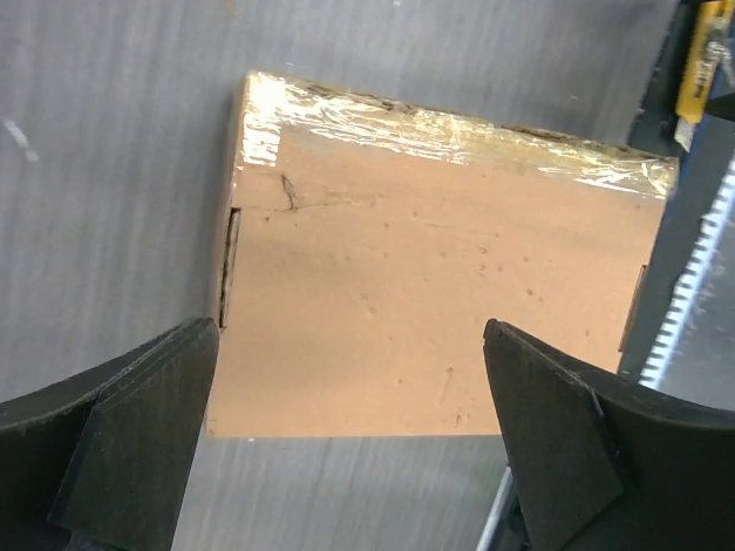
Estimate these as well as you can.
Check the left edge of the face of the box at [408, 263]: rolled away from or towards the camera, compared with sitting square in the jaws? towards
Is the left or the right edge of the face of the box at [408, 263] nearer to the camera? left
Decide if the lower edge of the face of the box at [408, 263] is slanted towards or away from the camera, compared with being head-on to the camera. away
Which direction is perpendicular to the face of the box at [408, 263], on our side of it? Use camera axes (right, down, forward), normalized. [0.30, 0.24, -0.92]
